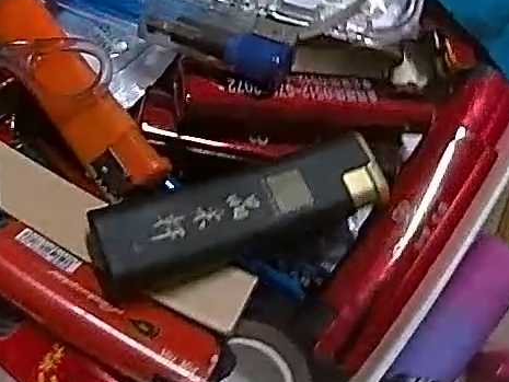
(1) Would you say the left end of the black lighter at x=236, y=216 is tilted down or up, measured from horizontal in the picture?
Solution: Down
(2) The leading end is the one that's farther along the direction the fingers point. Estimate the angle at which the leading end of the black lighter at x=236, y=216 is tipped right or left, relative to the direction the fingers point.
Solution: Right by 63°
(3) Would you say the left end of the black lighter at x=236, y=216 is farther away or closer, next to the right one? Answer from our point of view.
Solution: Closer
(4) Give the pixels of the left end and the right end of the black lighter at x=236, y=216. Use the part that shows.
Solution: x=91, y=264 and x=378, y=160
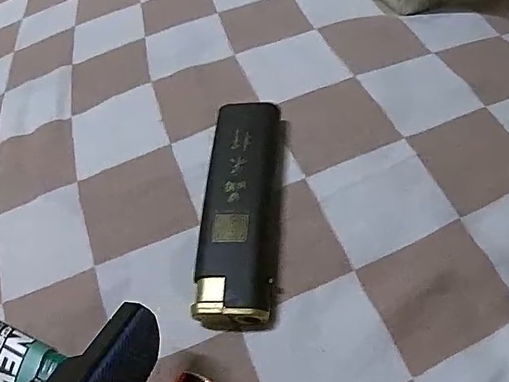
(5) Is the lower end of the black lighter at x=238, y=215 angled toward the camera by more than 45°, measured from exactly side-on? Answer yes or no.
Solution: No
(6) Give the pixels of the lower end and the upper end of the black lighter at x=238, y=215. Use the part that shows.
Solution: x=227, y=329 and x=254, y=101
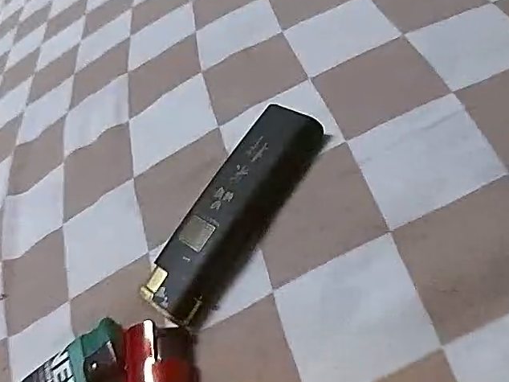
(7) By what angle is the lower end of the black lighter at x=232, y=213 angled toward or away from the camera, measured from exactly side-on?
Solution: Toward by 9°
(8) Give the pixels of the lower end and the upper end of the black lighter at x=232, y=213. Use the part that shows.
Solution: x=164, y=318 and x=306, y=111
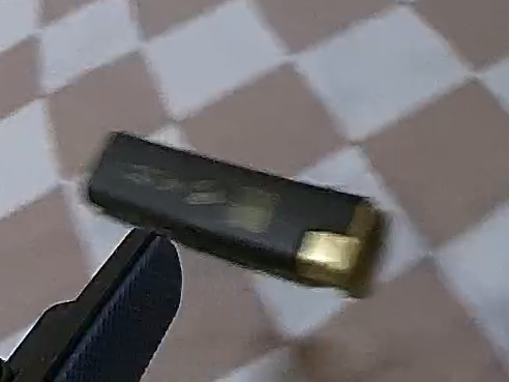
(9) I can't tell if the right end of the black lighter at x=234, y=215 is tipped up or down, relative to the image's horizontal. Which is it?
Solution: Down
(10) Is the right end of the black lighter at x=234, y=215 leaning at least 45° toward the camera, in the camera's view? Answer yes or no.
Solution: No
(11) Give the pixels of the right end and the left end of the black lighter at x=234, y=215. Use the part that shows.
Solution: x=380, y=257 and x=90, y=164
